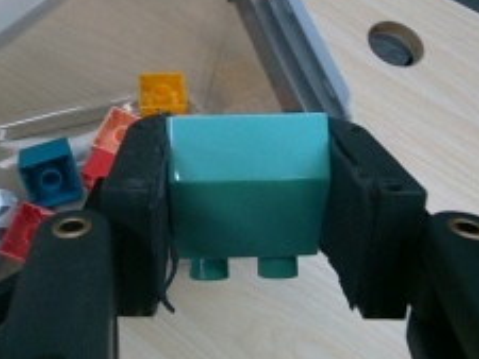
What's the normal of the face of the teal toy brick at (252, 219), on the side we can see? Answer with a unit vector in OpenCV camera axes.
[0.08, 0.46, -0.88]
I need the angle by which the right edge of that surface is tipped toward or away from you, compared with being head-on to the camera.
away from me by 7°
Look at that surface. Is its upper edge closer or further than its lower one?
closer
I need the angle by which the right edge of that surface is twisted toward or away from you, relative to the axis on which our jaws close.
away from me by 1°
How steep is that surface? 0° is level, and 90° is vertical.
49°
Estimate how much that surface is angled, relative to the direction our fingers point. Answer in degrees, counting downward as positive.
2
